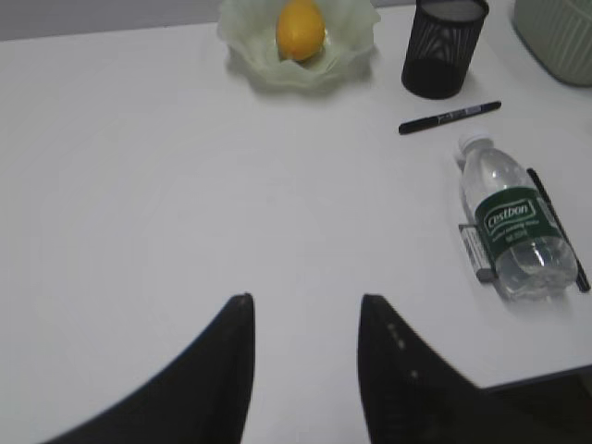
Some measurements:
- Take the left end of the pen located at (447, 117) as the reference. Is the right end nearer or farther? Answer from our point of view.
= farther
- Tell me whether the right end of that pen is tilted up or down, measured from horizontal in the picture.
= up
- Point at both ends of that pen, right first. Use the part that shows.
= (501, 104) and (398, 130)
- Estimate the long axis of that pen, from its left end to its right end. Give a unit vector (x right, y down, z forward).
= [0.94, -0.26, 0.21]
